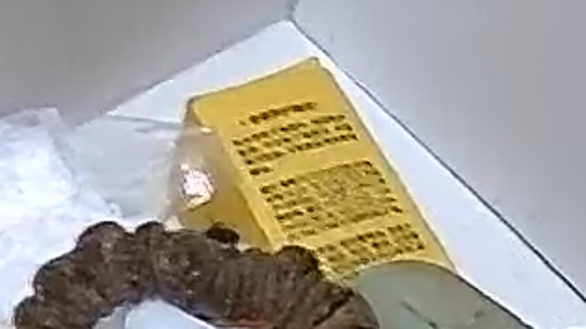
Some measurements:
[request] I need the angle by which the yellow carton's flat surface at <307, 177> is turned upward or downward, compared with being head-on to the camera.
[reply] 39° upward.
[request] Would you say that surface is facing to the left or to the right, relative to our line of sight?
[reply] To the right.
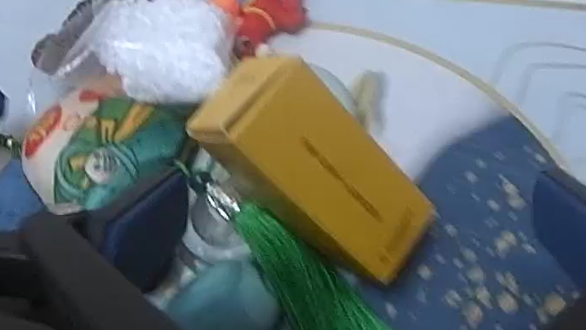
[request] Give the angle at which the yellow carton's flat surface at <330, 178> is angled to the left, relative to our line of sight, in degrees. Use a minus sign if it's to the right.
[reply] -34
